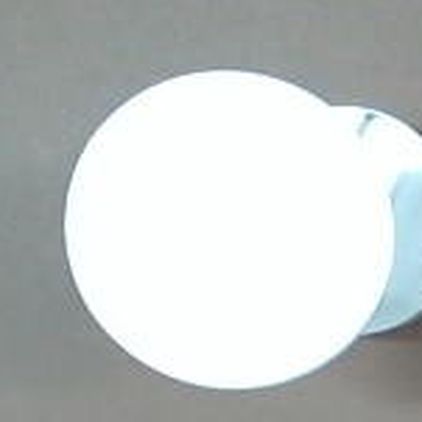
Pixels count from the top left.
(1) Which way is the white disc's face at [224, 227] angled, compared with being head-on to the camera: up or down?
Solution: Up
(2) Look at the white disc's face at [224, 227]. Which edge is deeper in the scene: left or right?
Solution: The left edge
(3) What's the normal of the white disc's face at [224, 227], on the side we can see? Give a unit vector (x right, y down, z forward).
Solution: [-0.17, -0.26, -0.95]
